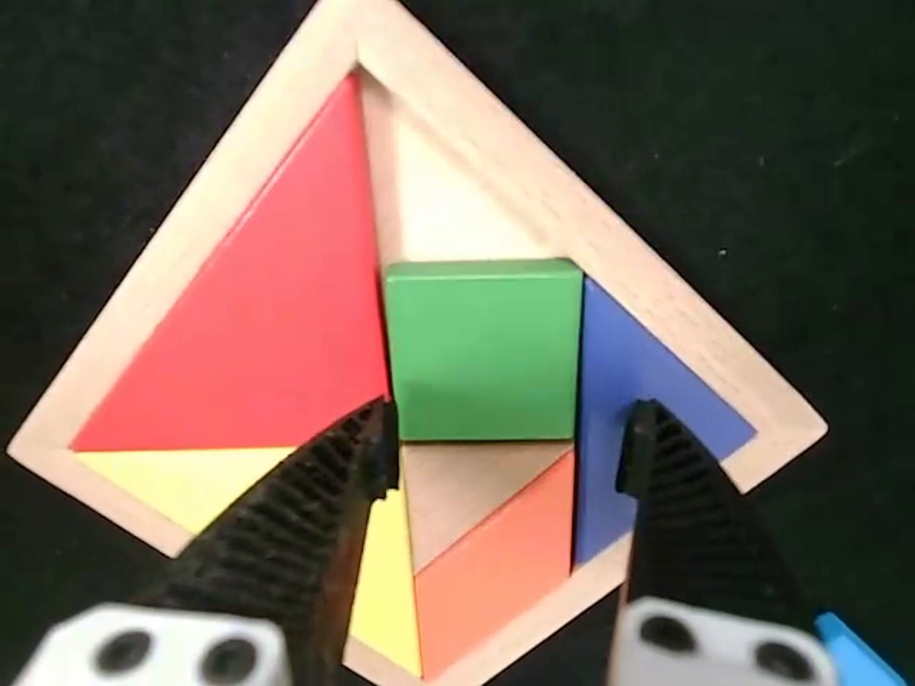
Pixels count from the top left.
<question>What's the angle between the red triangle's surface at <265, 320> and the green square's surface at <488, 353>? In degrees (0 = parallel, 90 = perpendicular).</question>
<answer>1 degree</answer>
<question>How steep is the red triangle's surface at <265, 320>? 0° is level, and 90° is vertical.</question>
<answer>1 degree</answer>
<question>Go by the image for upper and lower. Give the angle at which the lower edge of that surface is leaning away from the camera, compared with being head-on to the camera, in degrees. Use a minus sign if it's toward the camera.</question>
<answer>25</answer>
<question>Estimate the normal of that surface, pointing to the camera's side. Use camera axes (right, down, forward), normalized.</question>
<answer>x=-0.04, y=0.43, z=-0.90</answer>
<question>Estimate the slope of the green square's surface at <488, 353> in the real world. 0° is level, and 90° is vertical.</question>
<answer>1 degree</answer>
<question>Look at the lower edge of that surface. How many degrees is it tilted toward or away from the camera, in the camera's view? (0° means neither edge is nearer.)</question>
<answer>26 degrees away</answer>
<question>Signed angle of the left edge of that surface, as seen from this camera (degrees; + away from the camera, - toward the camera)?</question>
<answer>0</answer>
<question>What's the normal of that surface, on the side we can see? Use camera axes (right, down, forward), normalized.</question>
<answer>x=-0.04, y=0.42, z=-0.90</answer>
